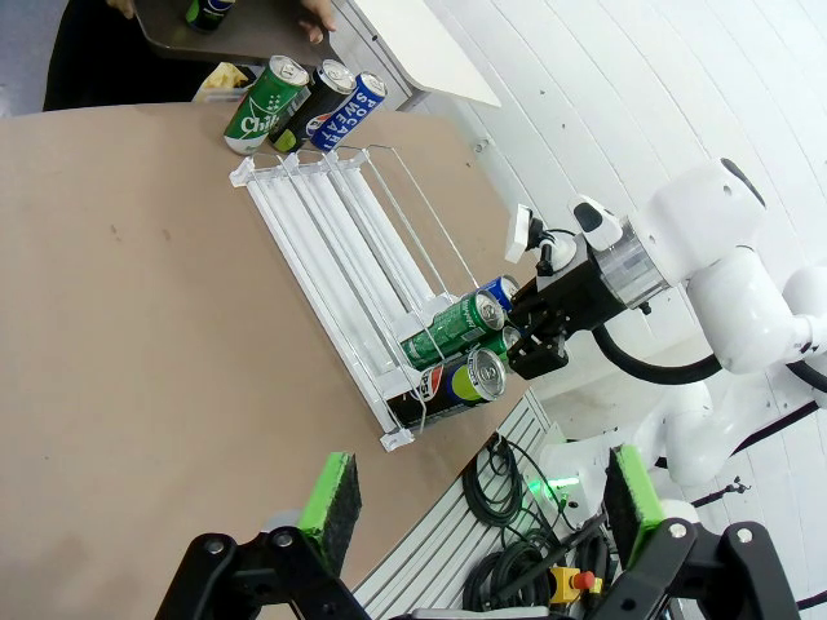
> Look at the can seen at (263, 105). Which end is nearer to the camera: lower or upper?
upper
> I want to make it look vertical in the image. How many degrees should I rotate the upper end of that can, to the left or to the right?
turn it 35° left
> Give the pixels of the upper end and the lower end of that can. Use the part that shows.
(294, 61) and (233, 150)
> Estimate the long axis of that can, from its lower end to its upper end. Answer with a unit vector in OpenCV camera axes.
x=0.66, y=-0.43, z=-0.62
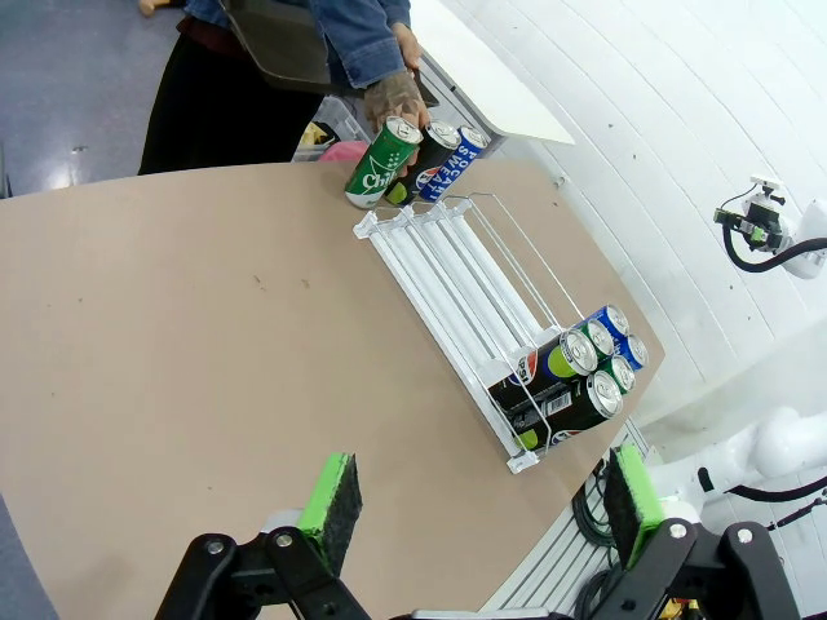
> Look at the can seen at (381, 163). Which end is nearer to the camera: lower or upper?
upper
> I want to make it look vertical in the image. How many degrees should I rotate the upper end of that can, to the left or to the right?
turn it 33° left
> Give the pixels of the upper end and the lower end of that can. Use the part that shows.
(408, 122) and (355, 205)
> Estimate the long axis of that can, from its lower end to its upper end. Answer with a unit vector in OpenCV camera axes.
x=0.50, y=-0.54, z=-0.68
